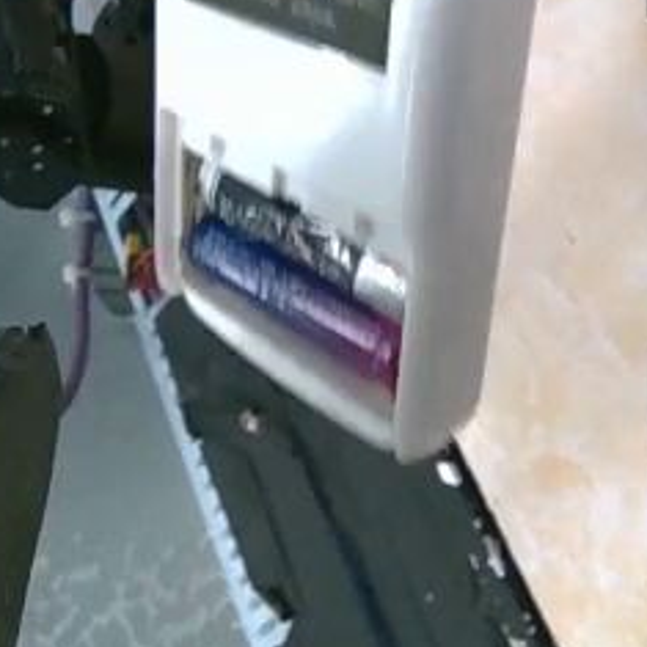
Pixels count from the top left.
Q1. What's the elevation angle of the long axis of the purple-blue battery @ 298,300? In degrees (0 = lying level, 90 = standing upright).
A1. 6 deg

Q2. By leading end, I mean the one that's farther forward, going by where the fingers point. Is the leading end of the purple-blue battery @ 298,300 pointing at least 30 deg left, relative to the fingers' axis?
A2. yes

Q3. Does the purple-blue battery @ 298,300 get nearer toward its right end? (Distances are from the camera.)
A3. yes

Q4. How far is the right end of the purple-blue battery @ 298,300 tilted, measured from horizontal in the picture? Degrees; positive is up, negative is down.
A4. -32

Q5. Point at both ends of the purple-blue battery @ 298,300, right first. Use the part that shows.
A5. 406,367 and 189,233

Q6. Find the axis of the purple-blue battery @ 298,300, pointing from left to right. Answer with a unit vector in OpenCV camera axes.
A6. (0.68, 0.42, -0.60)

